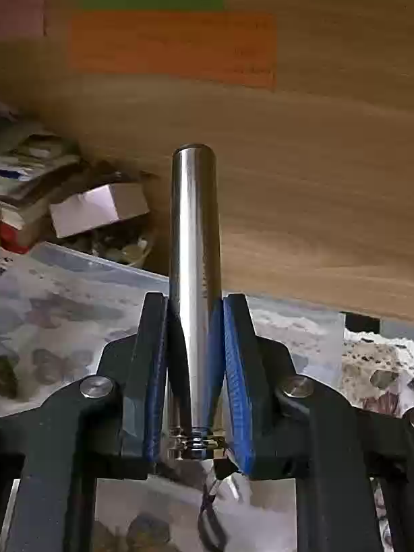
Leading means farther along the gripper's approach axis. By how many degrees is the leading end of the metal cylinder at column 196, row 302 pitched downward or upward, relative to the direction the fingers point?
37 deg upward
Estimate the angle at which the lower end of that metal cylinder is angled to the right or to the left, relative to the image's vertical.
0 deg
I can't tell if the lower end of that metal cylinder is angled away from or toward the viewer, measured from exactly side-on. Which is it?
toward the viewer
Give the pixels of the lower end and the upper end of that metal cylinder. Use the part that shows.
column 197, row 458 and column 194, row 145
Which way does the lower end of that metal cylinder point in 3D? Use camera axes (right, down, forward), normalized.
x=0.02, y=0.88, z=-0.48
